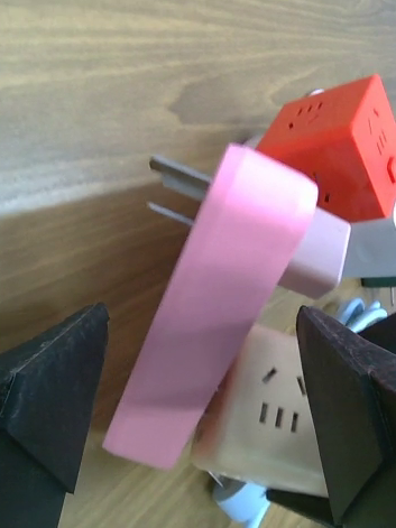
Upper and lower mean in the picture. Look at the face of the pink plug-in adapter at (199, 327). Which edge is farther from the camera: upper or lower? lower
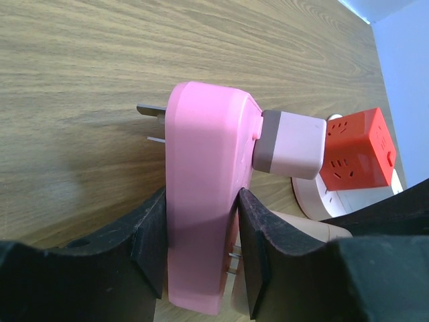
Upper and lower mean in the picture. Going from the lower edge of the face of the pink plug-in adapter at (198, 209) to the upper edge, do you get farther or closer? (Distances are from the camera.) closer
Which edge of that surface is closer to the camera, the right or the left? right
